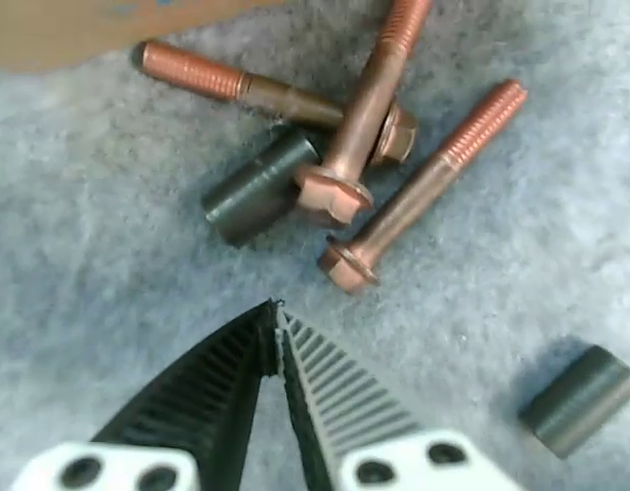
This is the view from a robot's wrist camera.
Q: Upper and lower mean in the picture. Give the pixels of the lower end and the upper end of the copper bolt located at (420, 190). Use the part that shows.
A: (332, 280) and (522, 85)
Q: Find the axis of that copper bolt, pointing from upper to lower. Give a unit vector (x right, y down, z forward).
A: [-0.69, 0.72, 0.00]
